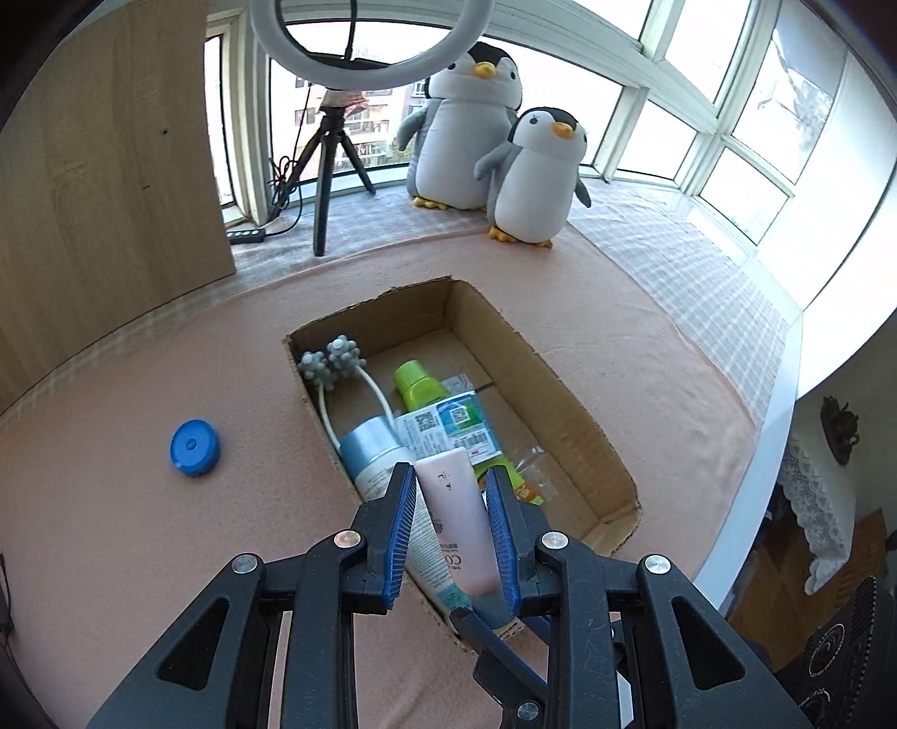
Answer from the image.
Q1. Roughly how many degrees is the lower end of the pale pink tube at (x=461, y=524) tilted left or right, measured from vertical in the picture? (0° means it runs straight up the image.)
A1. right by 17°

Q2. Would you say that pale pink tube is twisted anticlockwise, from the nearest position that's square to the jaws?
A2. yes

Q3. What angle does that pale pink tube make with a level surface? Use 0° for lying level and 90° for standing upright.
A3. 10°

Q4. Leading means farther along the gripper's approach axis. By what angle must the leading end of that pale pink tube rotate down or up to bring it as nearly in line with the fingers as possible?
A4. turn it down by 54°

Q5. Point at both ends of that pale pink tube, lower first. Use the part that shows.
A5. (x=483, y=594) and (x=440, y=453)

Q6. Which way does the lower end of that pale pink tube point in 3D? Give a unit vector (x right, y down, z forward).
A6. [0.28, 0.88, -0.39]

